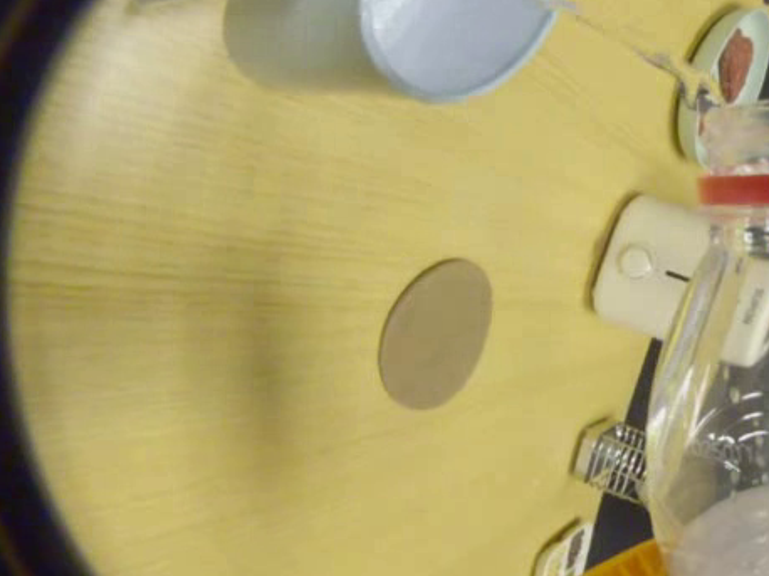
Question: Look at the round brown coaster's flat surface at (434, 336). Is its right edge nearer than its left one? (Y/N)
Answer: N

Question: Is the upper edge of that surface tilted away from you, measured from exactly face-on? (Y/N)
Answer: N

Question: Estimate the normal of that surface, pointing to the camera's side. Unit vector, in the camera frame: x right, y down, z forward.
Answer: (0.62, 0.28, -0.74)

